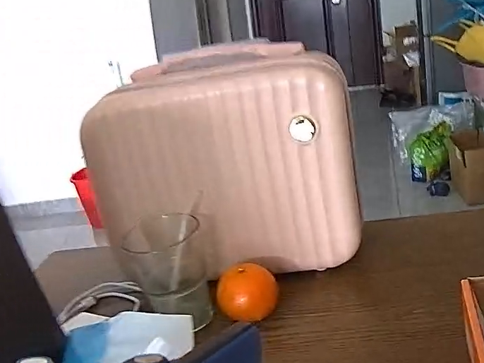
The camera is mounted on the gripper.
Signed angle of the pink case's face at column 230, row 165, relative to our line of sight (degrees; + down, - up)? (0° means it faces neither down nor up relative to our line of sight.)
20
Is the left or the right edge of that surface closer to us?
The right edge
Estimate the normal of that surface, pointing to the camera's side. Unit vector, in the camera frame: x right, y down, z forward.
(-0.14, 0.37, -0.92)
